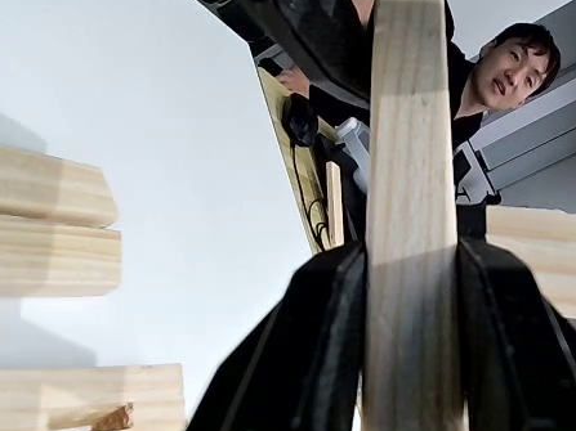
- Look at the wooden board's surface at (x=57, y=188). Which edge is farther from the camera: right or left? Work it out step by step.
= Normal (right, down, forward): [0.80, -0.39, -0.45]
Result: The right edge
